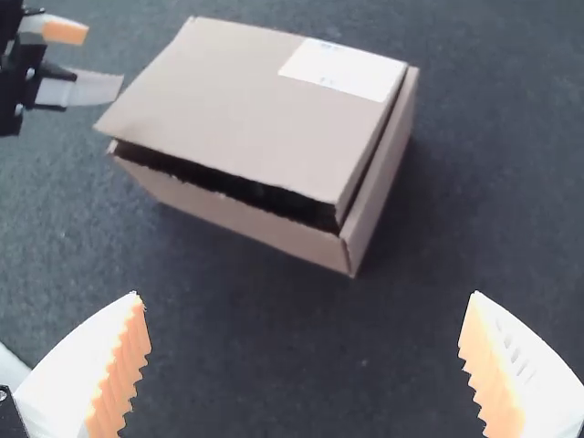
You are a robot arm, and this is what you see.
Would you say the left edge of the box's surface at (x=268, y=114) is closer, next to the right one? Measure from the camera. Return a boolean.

false

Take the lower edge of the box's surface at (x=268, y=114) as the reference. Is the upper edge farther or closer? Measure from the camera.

farther

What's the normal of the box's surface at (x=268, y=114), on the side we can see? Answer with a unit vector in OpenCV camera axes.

(-0.10, -0.48, -0.87)

